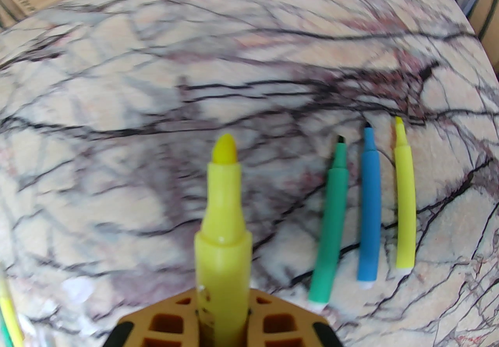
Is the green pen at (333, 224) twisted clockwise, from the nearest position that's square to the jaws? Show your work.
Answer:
Ends: upper (340, 136); lower (315, 310)
Axis, lower to upper (right, down, forward): [0.17, -0.96, 0.24]
Fingers: [-0.08, -0.54, 0.84]
Result: yes
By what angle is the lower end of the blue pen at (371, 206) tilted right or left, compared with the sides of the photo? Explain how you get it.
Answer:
Ends: lower (365, 288); upper (366, 123)
Result: 0°
